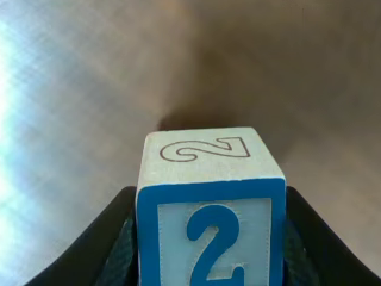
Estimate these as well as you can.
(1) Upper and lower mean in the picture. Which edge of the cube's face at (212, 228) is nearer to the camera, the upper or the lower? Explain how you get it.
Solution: Normal (right, down, forward): (0.08, 0.31, -0.95)
Result: upper
